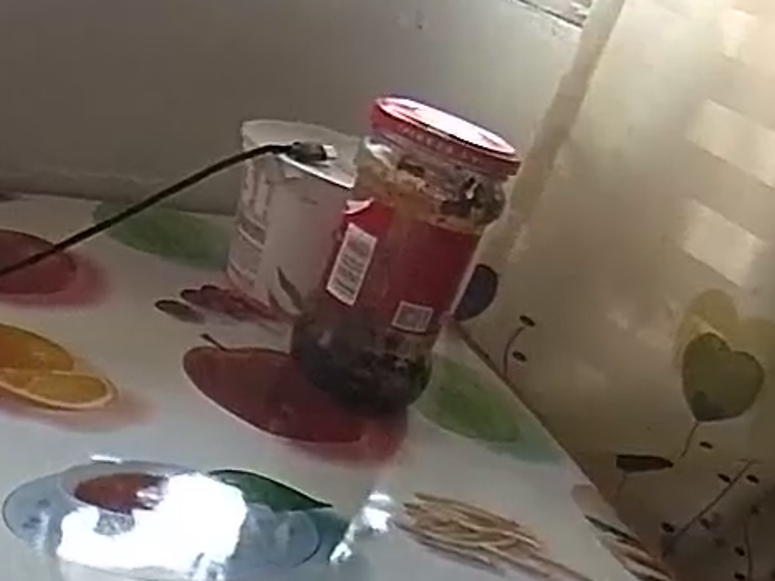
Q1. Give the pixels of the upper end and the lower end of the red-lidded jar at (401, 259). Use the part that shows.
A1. (459, 116) and (342, 403)

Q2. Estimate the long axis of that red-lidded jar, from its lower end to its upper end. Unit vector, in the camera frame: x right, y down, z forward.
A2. x=0.37, y=-0.88, z=-0.29

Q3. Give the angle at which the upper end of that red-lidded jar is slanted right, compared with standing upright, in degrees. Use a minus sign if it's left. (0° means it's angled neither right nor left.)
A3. 0

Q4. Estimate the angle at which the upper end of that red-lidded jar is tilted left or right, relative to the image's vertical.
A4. right by 22 degrees

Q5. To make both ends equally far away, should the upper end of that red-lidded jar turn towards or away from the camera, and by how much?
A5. turn it away from the camera by 15 degrees

